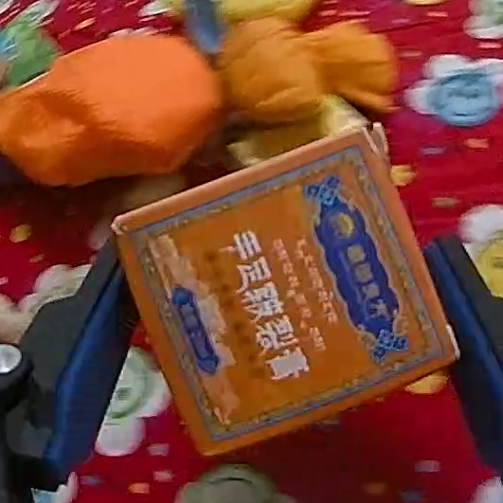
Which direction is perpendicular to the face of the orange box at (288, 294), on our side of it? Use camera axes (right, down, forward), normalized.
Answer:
(-0.08, -0.04, -1.00)
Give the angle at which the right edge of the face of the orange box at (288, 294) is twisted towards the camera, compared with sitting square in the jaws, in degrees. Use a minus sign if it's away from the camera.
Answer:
2
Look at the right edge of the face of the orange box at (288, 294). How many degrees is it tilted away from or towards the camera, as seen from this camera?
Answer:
1° towards
